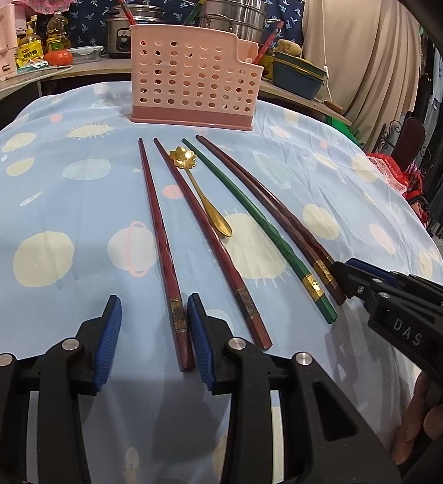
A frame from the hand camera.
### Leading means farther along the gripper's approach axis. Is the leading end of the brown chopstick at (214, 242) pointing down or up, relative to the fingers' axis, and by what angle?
Up by 35 degrees

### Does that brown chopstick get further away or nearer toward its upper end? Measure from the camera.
Further away

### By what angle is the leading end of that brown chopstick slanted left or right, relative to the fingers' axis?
Left by 18 degrees

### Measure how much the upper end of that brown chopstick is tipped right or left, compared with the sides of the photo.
Left by 28 degrees

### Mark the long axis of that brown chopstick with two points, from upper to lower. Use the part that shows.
(154, 138) and (266, 350)

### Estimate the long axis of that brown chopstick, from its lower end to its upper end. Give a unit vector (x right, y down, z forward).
(-0.42, -0.75, 0.51)

